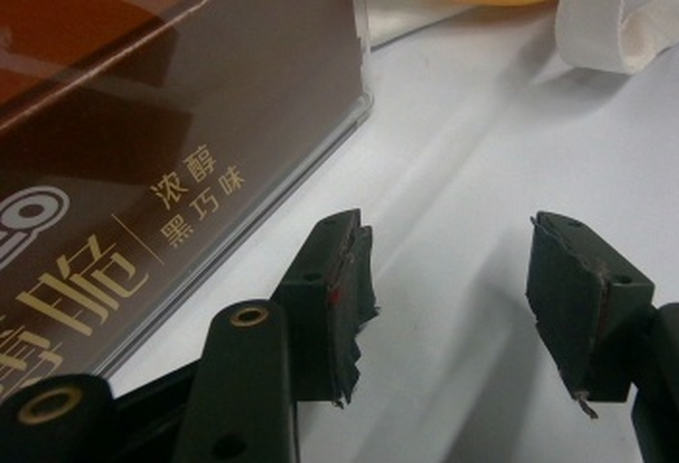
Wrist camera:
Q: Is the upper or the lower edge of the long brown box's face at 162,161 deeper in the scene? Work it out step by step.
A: Normal (right, down, forward): [0.80, 0.40, -0.44]
Result: the lower edge
